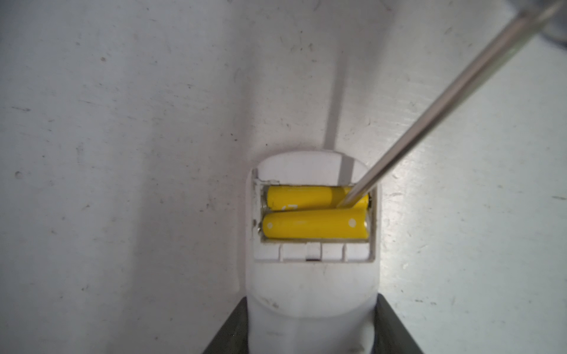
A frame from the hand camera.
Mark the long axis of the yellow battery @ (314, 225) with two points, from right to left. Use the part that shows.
(367, 225) and (262, 225)

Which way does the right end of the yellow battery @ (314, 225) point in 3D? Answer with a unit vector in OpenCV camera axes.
[0.99, -0.03, -0.15]

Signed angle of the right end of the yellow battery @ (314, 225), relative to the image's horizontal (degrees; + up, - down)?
0

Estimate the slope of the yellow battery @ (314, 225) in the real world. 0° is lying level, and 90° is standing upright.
2°

